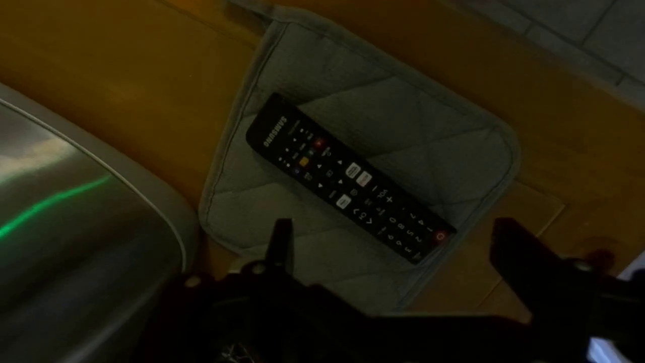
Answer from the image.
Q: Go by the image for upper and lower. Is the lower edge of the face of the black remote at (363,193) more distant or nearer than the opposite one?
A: more distant
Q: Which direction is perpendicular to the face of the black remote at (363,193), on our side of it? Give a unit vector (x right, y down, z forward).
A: x=-0.09, y=0.41, z=-0.91
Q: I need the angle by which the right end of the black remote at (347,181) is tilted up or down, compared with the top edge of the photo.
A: down by 37 deg
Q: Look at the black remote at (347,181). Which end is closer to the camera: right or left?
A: left
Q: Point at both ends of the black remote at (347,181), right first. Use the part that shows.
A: (439,252) and (257,113)
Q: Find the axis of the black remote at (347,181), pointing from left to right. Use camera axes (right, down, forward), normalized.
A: x=0.78, y=0.59, z=0.19
